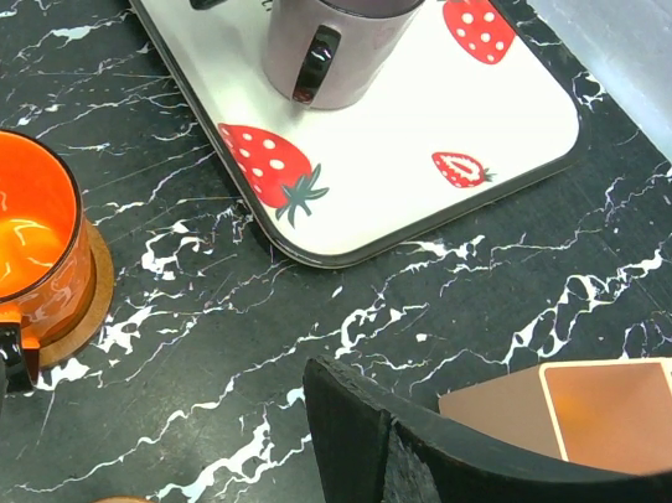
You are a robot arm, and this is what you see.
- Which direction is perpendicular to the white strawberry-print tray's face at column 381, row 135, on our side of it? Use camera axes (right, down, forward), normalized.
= [0.33, -0.41, -0.85]
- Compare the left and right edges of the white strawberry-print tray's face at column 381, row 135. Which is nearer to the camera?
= Left
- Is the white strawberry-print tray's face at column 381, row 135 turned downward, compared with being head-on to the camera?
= Nope
